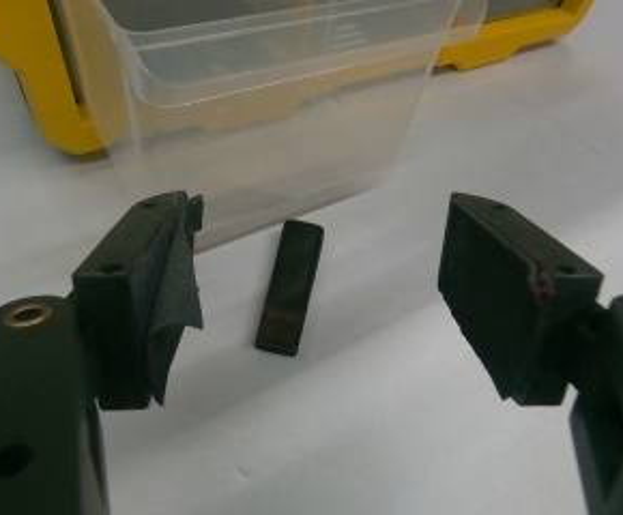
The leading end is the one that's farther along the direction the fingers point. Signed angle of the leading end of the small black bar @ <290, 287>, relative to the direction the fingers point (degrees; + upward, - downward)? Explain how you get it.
Ends: upper <306, 223>; lower <273, 353>
Axis, lower to upper (right, down, forward): [0.18, -0.78, 0.60]
Fingers: [-0.03, -0.30, 0.95]
Result: 35
